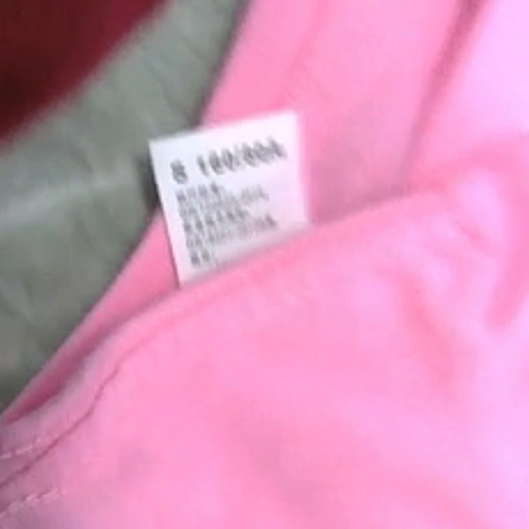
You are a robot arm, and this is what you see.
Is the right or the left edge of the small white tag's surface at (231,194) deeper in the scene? the right edge
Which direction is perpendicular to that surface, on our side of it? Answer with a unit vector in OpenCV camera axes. (0.34, -0.02, -0.94)
